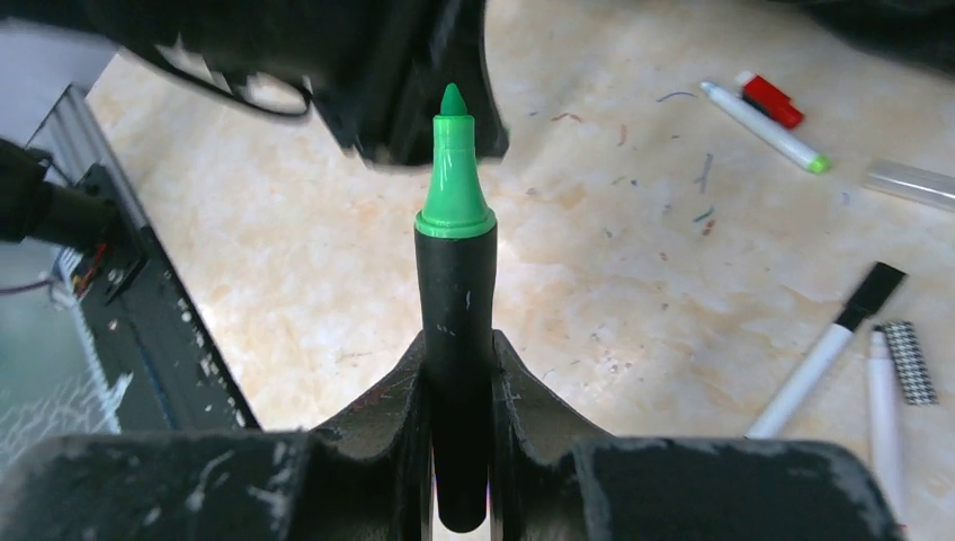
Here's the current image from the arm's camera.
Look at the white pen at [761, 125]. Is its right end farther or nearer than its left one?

nearer

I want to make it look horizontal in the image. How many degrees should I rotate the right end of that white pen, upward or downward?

turn it 35 degrees up

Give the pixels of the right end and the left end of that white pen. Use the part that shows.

[825, 171] and [701, 83]

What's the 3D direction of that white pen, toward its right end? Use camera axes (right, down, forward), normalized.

[0.52, 0.70, -0.49]

